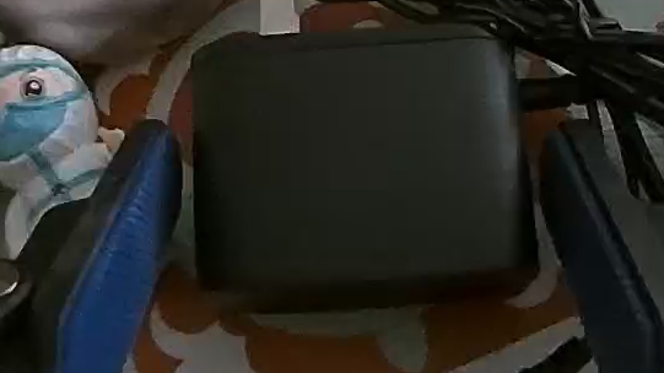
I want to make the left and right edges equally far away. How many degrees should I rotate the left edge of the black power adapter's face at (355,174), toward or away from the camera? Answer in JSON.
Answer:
{"turn": "toward", "degrees": 3}
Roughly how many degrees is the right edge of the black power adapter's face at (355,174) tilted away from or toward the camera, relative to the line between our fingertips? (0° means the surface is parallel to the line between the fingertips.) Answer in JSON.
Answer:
{"direction": "toward", "degrees": 4}
